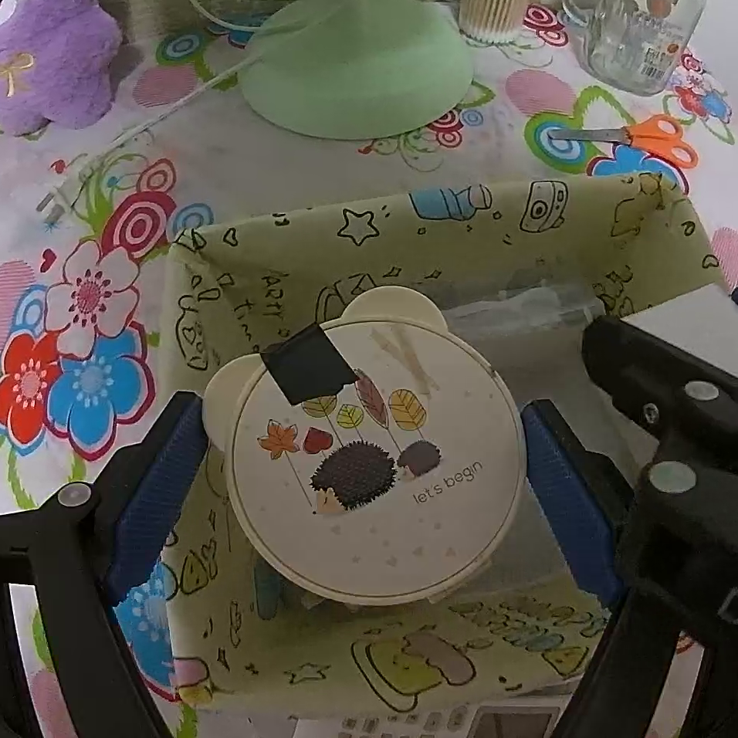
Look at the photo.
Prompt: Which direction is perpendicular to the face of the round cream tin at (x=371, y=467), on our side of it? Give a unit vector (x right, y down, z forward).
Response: [0.04, -0.25, -0.97]

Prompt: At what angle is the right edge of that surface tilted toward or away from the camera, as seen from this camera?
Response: 3 degrees away from the camera

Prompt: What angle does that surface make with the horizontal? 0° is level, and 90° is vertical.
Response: 3 degrees

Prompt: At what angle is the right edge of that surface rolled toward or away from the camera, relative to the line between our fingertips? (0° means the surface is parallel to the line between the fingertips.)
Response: 1 degree away from the camera

